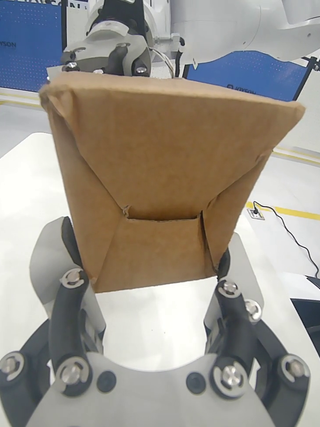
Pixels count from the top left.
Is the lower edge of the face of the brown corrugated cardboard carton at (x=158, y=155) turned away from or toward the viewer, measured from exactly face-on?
Away from the viewer.
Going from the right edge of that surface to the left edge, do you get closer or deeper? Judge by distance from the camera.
Closer.
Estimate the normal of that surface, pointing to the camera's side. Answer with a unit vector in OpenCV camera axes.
[0.18, 0.60, -0.78]
